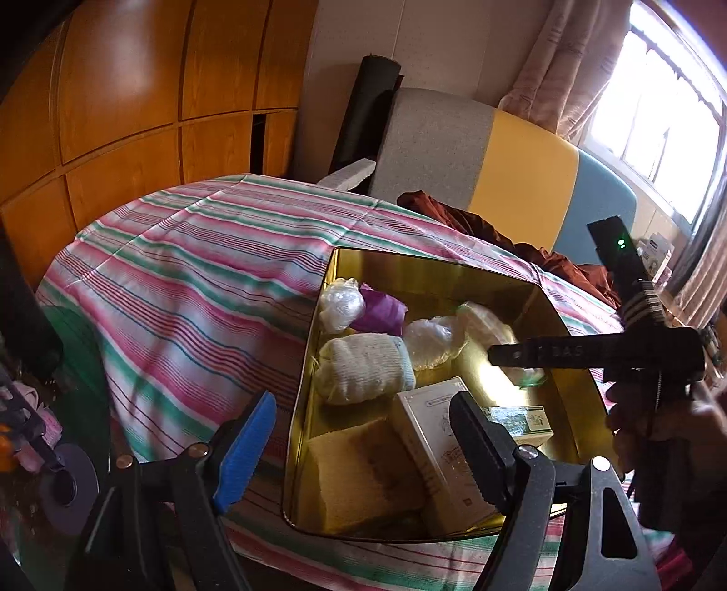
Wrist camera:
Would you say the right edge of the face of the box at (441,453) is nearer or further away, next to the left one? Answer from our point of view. Further away
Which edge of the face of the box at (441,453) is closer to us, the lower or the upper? The lower edge
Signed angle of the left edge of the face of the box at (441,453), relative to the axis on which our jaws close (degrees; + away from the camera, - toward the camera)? -5
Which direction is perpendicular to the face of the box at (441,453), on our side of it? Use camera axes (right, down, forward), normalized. (0.11, -0.79, -0.60)
